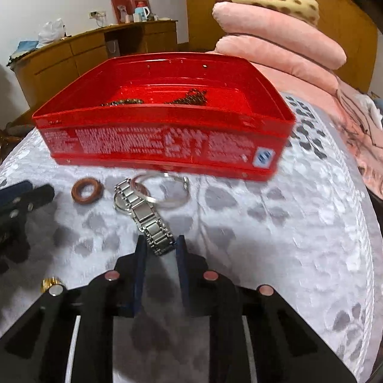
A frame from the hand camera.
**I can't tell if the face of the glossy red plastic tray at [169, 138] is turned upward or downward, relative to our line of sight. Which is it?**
downward

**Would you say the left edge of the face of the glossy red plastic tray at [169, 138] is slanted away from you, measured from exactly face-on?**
yes

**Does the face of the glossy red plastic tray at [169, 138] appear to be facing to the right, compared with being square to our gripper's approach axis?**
no

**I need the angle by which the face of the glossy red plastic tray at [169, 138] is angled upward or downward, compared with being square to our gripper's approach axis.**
40° downward

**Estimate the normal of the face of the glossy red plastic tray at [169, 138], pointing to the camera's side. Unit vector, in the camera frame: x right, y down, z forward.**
[-0.09, 0.79, -0.61]

